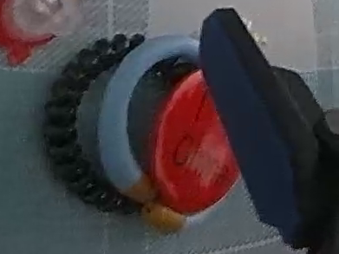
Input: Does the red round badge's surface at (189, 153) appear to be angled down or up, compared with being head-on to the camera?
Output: down
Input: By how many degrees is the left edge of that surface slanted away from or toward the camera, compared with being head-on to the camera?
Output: toward the camera by 43 deg
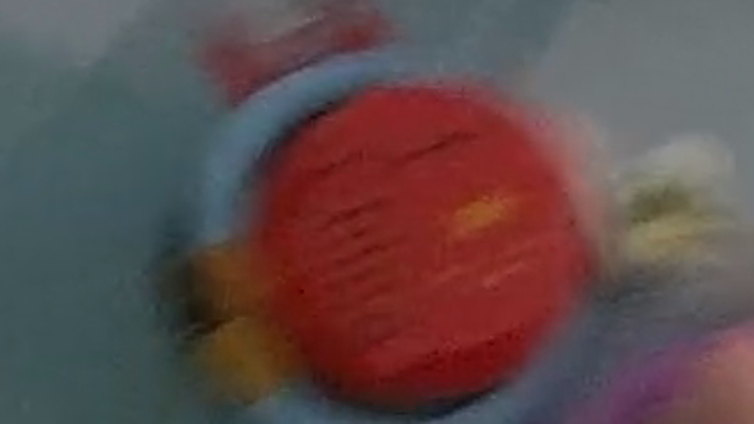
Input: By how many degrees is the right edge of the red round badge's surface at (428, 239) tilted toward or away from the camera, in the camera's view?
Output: toward the camera by 7 deg
